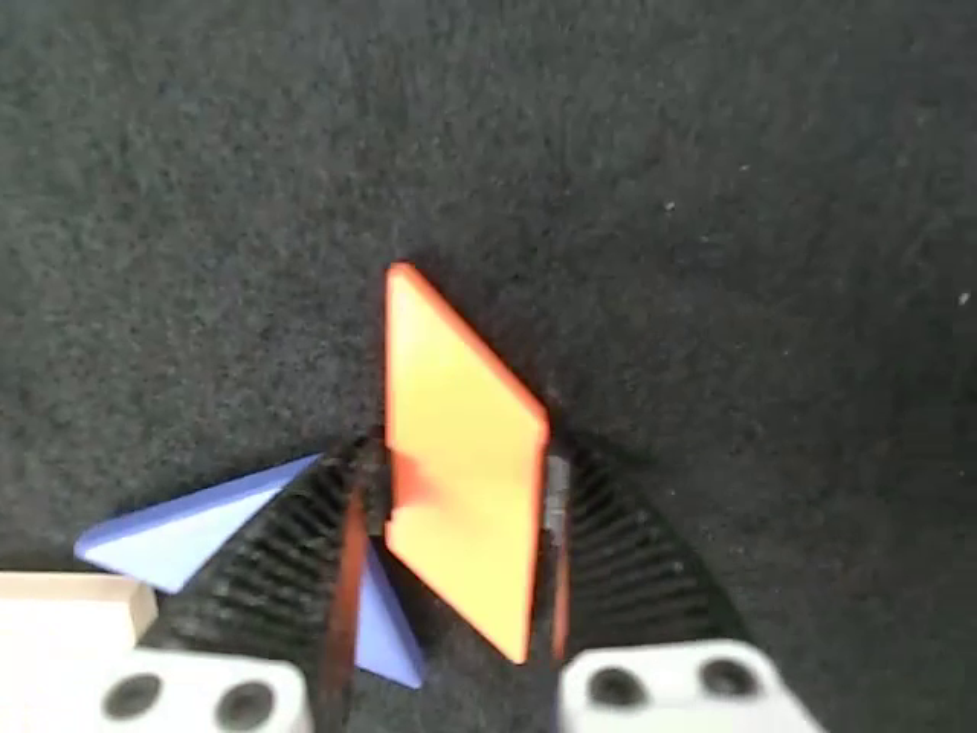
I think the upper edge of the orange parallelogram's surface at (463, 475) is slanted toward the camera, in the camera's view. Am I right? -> Yes
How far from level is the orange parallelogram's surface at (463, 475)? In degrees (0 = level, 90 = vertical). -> 3 degrees
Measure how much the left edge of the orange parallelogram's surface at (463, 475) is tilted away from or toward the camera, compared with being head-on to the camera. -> Away by 7 degrees
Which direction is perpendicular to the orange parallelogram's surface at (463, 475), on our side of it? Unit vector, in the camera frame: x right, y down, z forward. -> x=-0.07, y=0.36, z=-0.93
